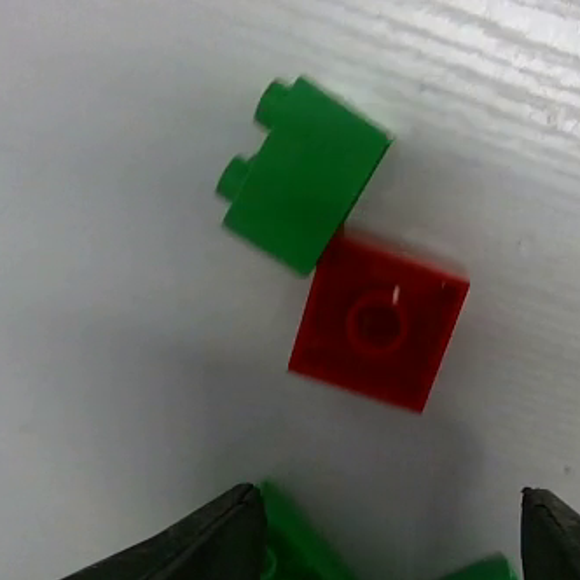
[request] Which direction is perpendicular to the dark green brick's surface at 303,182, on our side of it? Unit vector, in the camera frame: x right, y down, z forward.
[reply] x=-0.21, y=0.17, z=-0.96
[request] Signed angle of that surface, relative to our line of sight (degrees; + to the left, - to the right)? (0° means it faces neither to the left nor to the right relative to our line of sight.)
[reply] 11
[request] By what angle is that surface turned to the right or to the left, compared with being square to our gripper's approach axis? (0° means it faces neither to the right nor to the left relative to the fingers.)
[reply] Left by 2 degrees.
